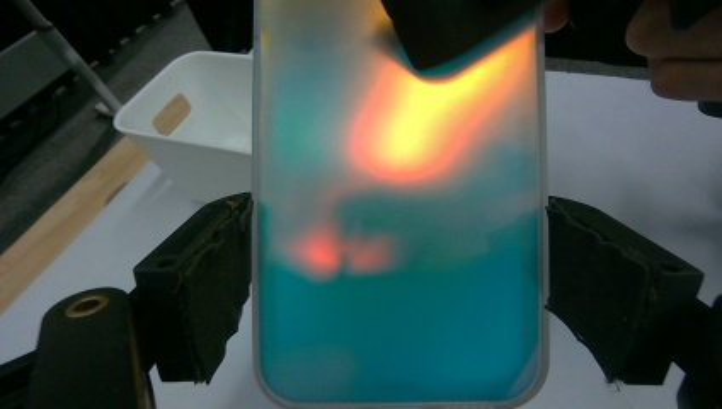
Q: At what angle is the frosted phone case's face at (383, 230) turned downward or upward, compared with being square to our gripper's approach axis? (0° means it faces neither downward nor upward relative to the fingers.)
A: upward by 25°
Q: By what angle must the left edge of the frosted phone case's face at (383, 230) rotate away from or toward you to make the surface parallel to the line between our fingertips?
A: turn it toward me by 2°
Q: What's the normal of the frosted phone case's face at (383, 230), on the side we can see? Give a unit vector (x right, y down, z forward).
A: [-0.03, -0.13, -0.99]
